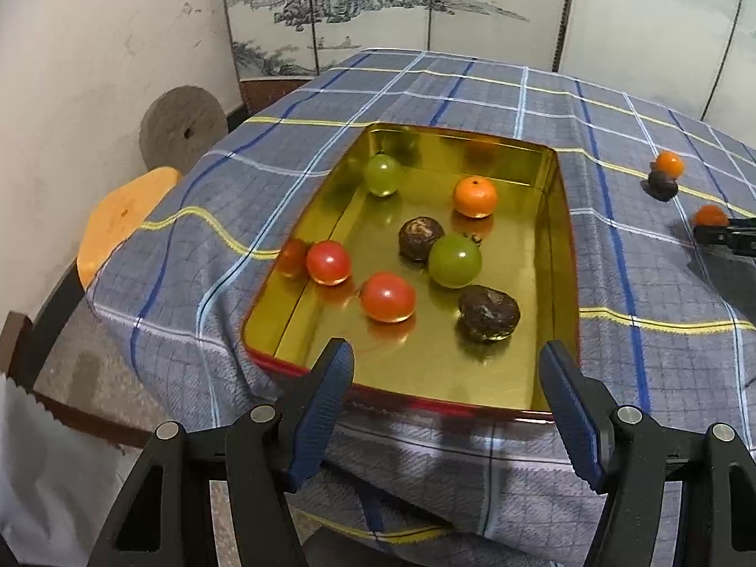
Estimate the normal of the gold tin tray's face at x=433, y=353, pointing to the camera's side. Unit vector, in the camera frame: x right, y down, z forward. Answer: [-0.09, -0.59, -0.81]
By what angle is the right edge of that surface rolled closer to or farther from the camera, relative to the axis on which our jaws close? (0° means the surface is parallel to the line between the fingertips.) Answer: 3° farther from the camera.
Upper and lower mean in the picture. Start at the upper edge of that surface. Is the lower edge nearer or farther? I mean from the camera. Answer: Nearer.
